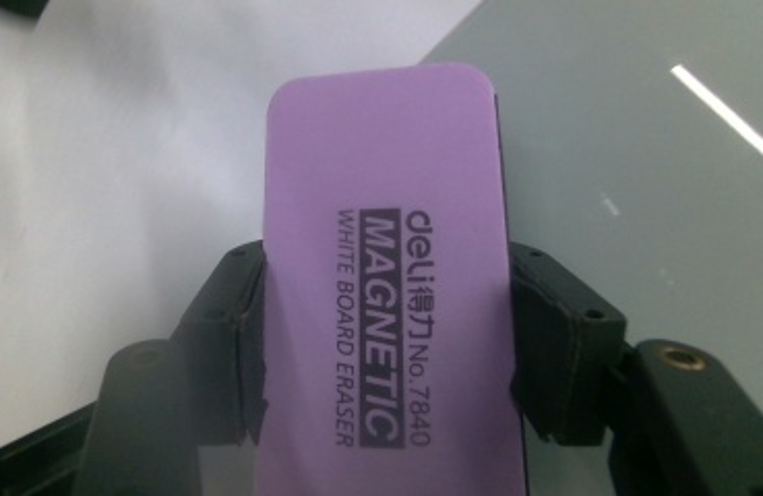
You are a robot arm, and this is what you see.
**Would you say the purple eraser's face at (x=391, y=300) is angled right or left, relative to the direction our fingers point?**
left

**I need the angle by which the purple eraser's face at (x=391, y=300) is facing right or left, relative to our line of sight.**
4° left

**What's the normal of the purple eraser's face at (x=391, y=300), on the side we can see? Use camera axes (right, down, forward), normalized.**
(-0.09, -0.21, -0.97)

